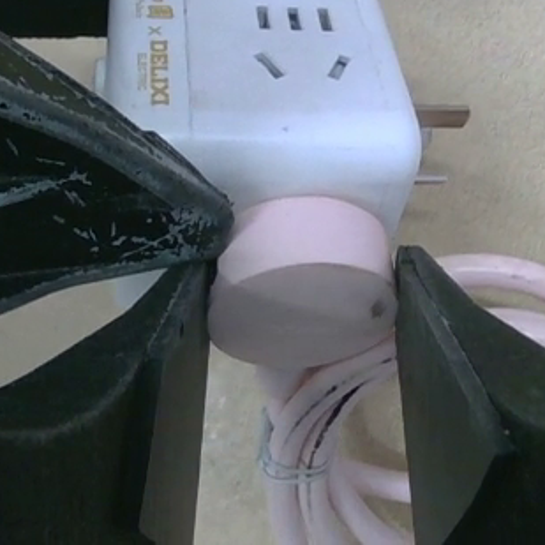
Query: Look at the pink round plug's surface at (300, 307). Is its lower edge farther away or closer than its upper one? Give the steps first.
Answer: Normal (right, down, forward): (0.04, 0.70, -0.71)
Result: farther away
